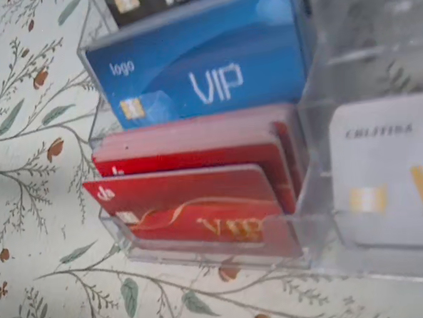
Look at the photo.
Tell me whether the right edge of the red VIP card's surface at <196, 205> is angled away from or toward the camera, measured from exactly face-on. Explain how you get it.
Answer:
Normal (right, down, forward): (-0.31, 0.79, -0.52)
Result: toward
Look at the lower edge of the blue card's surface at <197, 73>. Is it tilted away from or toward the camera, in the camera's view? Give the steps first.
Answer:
Normal (right, down, forward): (-0.42, 0.63, -0.65)
Result: away
